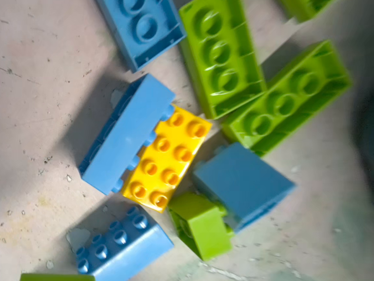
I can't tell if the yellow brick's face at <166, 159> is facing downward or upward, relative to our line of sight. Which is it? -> Downward.
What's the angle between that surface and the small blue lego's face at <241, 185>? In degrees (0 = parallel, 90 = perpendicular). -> 45 degrees.
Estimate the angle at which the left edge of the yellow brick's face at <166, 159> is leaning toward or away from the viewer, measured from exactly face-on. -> 26 degrees toward the viewer.
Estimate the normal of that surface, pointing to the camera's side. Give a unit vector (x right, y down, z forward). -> (0.49, 0.10, -0.86)
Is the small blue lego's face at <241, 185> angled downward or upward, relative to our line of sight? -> Upward.
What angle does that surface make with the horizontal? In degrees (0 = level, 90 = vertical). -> 45 degrees.
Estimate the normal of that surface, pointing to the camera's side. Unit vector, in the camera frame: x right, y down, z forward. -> (-0.02, -0.47, -0.88)
